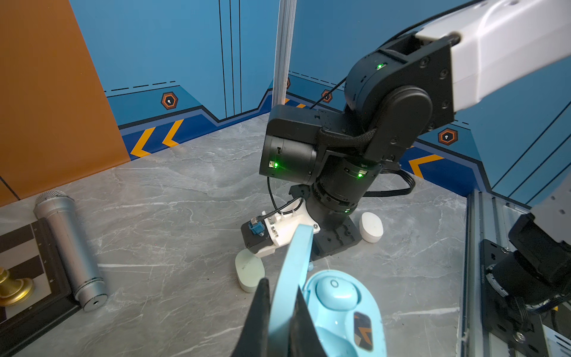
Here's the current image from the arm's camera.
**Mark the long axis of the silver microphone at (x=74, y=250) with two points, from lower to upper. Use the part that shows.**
(x=97, y=308) and (x=50, y=190)

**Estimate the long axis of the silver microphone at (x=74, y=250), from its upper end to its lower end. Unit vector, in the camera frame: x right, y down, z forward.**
[0.75, 0.53, -0.40]

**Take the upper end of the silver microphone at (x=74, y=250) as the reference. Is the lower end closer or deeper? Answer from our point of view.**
Closer.

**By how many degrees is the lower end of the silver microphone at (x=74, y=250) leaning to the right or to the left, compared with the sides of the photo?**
21° to the right.

